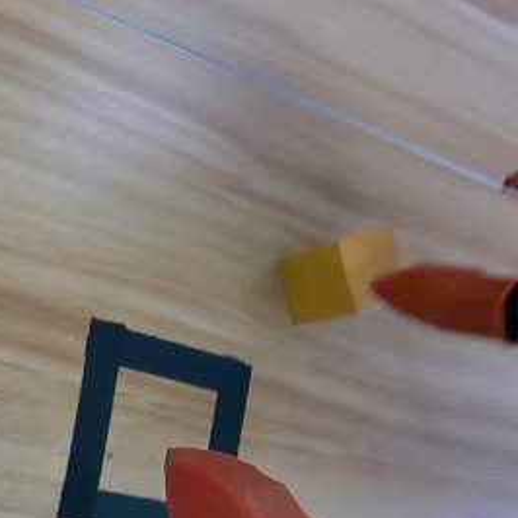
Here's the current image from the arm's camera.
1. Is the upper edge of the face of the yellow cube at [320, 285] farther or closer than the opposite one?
Closer
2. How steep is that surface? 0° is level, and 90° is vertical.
90 degrees
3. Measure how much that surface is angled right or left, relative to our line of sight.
40 degrees left
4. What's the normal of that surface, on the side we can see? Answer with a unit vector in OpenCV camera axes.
x=-0.67, y=0.21, z=-0.71
